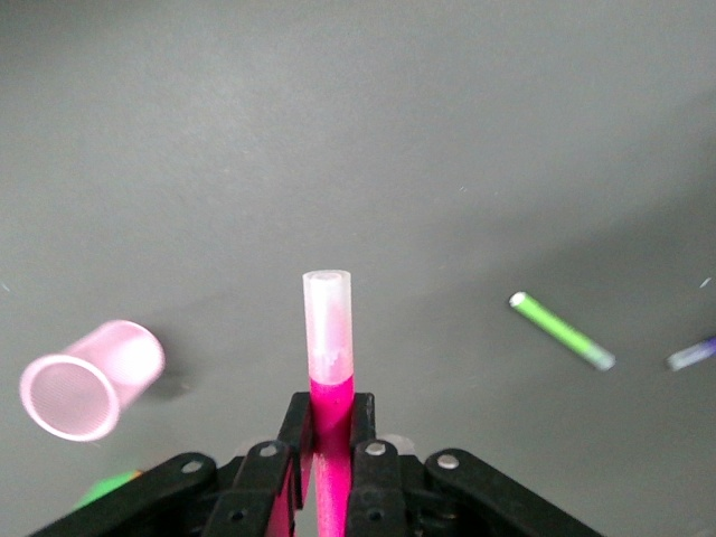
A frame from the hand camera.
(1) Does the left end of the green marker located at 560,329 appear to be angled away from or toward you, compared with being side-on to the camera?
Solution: toward me
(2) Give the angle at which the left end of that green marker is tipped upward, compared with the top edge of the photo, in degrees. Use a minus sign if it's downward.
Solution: 35
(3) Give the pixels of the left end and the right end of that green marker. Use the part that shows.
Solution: 512,295 and 612,366
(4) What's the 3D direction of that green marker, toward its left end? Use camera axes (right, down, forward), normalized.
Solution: (-0.83, -0.55, -0.11)
